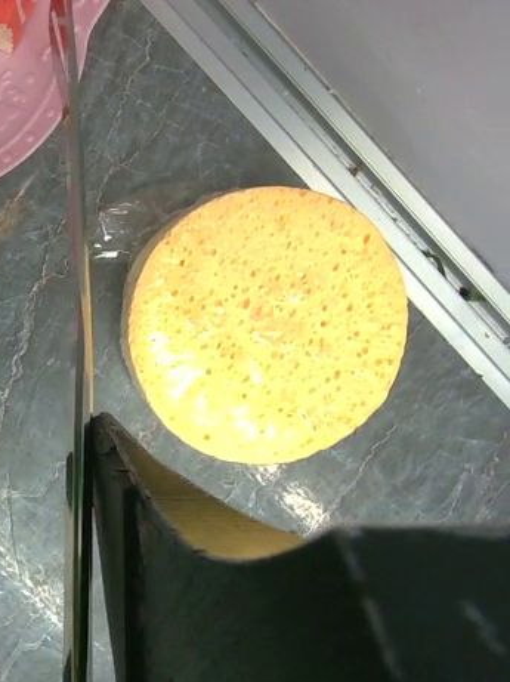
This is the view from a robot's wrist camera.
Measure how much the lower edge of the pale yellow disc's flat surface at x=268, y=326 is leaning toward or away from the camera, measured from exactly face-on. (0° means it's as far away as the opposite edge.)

Away from the camera by 5 degrees

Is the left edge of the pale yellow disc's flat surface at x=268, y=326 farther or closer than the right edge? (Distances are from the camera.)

Closer

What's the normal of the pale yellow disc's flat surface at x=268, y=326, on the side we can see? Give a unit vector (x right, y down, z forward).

x=0.26, y=0.11, z=-0.96

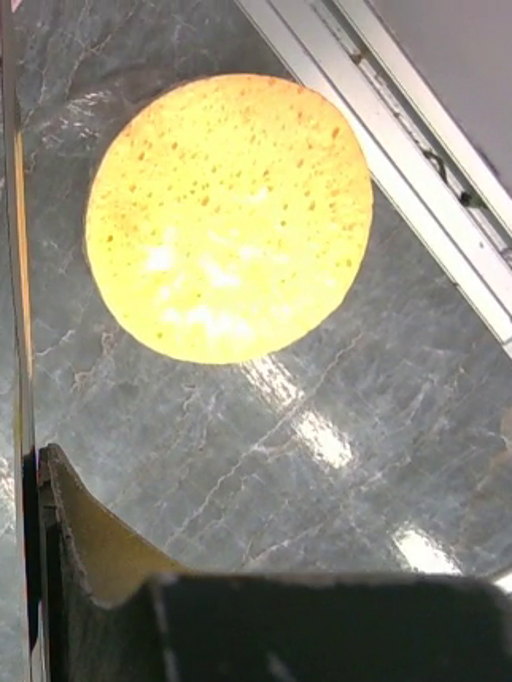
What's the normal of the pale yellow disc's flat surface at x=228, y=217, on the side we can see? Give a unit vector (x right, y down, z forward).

x=0.20, y=0.24, z=-0.95

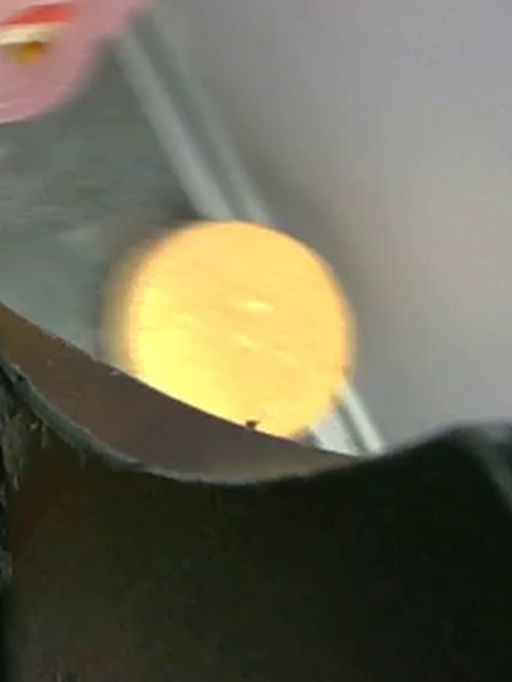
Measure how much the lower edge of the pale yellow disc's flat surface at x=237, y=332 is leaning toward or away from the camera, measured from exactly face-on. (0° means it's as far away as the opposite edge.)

0 degrees

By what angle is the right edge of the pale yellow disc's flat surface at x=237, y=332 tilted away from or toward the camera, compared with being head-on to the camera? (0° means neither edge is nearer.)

Away from the camera by 24 degrees

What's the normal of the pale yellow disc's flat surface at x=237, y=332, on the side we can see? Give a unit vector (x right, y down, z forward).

x=0.41, y=0.01, z=-0.91

